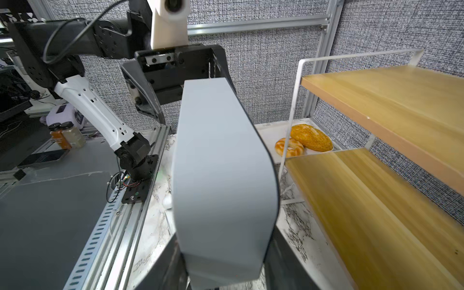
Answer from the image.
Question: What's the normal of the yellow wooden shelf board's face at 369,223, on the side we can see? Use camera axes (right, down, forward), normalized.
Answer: [-0.05, -0.79, -0.61]

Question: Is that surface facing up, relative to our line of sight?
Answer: Yes.

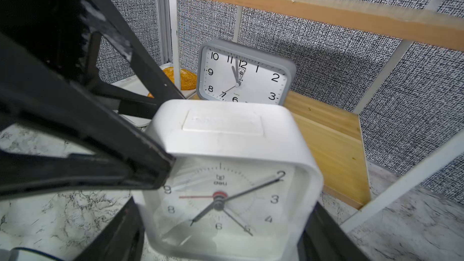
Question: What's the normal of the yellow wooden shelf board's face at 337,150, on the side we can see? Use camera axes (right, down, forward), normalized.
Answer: [0.13, -0.71, -0.70]

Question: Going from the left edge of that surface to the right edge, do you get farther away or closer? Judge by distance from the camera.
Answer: Farther away.

